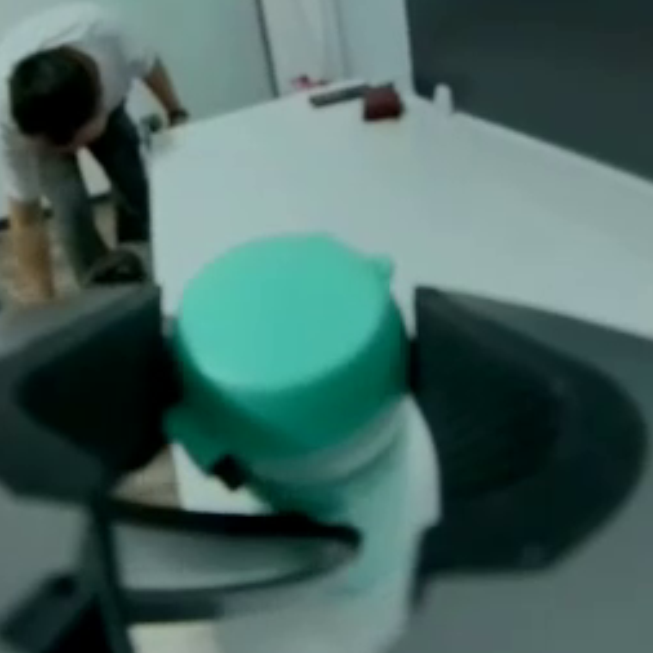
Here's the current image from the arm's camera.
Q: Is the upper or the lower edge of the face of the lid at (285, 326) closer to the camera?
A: the lower edge
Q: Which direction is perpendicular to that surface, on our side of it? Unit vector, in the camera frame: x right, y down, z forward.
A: (-0.02, -0.52, -0.86)
